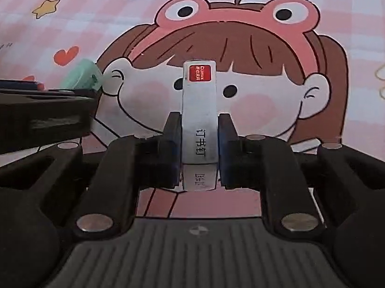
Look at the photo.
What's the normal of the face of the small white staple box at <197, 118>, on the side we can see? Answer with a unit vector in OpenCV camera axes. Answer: x=-0.03, y=-0.52, z=-0.85
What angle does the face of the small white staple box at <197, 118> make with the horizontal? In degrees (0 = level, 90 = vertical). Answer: 10 degrees.
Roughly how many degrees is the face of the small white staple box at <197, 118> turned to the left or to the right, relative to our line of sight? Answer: Left by 2 degrees.
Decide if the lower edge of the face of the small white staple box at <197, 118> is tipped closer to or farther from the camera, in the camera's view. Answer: Closer.
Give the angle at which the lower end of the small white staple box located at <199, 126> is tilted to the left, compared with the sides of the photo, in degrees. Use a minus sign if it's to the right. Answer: -1
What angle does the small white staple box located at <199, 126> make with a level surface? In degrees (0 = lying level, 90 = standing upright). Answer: 0 degrees.
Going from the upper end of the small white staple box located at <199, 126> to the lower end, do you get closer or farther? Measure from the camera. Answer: Closer.
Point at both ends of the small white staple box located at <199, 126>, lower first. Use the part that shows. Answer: <200, 191> and <198, 60>
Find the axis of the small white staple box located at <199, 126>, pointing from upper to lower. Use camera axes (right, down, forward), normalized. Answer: x=0.00, y=0.87, z=-0.50
